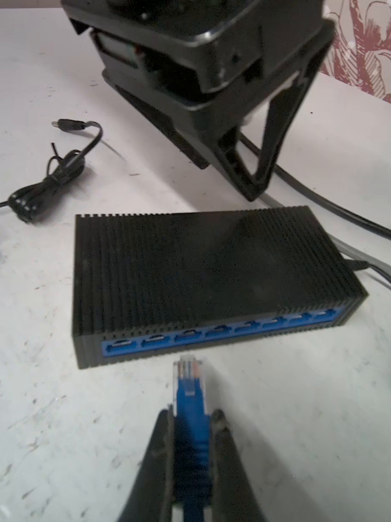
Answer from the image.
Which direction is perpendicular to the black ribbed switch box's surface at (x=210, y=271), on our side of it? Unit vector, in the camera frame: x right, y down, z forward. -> [0.16, -0.65, -0.75]
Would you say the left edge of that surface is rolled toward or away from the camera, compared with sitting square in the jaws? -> toward
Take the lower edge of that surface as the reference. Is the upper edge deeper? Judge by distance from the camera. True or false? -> true
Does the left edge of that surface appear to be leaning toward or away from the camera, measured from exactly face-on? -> toward
